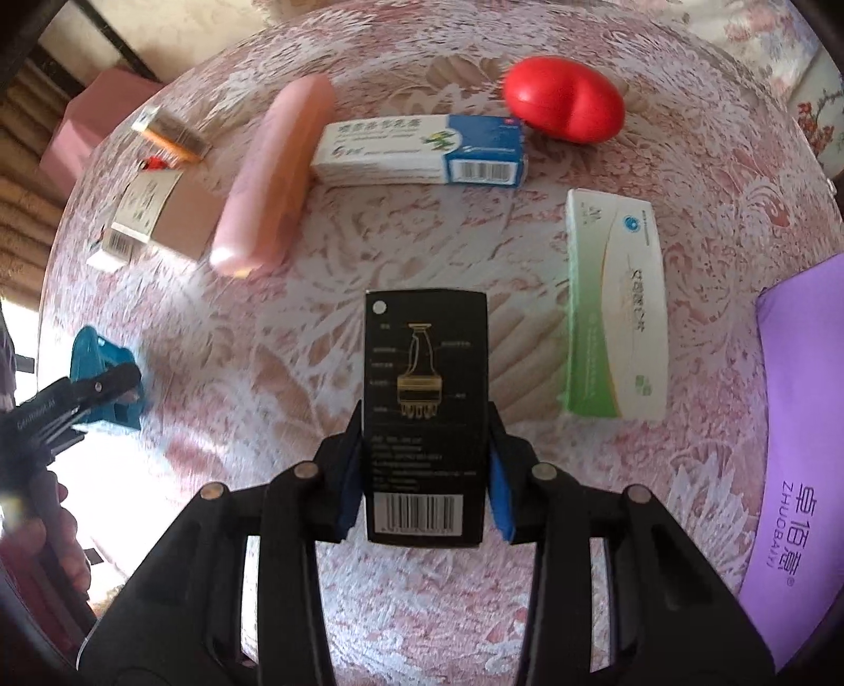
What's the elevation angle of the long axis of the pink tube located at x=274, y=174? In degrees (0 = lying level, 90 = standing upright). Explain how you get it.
Ends: upper x=322, y=74; lower x=240, y=280
Axis, lower to upper (right, down, forward): x=0.16, y=-0.98, z=0.07
Up: x=-0.17, y=-0.12, z=-0.98
Result: 1°
